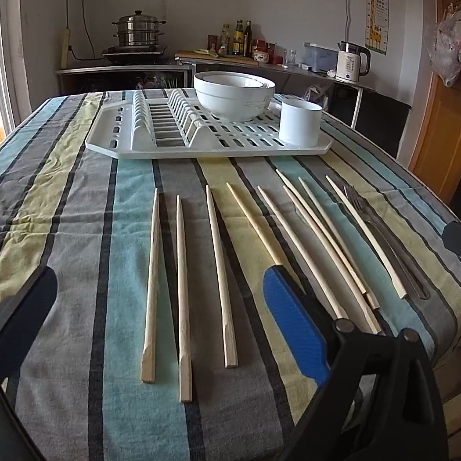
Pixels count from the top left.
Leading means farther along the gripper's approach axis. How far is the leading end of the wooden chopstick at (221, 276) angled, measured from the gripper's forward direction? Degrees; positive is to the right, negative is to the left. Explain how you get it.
Ends: upper (207, 185); lower (232, 367)
Axis, lower to upper (right, down, forward): (-0.16, -0.67, 0.73)
Fingers: (-0.26, -0.40, 0.88)
Result: 4
